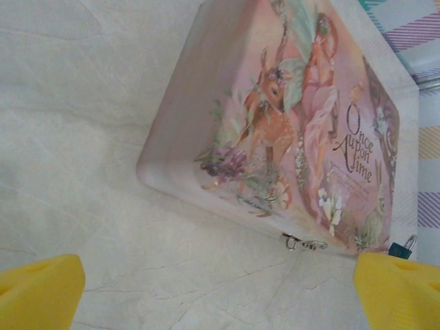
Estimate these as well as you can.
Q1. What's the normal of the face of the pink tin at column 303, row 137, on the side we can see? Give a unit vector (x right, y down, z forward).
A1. x=0.66, y=-0.05, z=-0.75

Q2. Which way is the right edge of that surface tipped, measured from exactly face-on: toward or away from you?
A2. away

